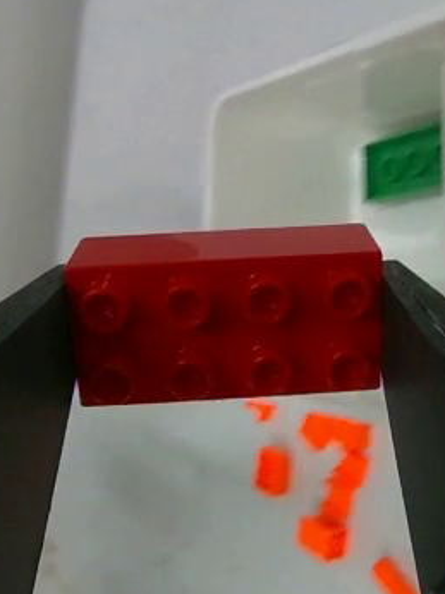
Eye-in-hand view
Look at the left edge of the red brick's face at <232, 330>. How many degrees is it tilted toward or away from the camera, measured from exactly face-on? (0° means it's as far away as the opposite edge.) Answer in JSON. {"direction": "none", "degrees": 0}
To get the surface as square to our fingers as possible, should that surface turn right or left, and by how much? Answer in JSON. {"turn": "left", "degrees": 3}
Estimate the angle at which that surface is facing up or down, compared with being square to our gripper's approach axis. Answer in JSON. {"direction": "up", "degrees": 41}
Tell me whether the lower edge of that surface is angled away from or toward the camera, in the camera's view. away
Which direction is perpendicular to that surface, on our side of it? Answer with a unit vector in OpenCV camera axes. (-0.01, 0.31, -0.95)
